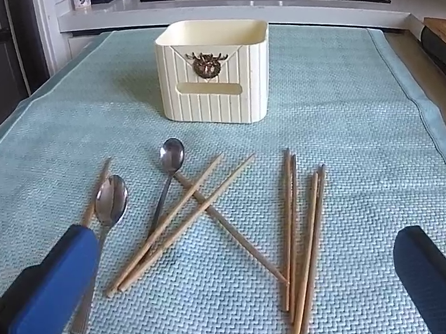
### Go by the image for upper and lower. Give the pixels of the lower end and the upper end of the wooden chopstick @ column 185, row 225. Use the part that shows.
column 115, row 293 and column 254, row 154

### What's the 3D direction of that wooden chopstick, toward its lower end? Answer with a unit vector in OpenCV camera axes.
[-0.59, 0.57, -0.57]

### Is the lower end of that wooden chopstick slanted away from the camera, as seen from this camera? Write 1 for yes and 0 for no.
0

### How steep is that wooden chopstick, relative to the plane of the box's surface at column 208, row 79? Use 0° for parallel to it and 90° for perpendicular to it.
63°

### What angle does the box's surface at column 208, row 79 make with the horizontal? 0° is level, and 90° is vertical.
89°

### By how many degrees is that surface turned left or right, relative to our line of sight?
12° left

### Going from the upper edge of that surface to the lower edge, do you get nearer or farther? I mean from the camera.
Farther

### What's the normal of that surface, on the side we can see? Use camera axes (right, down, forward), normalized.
[-0.15, 0.64, -0.75]

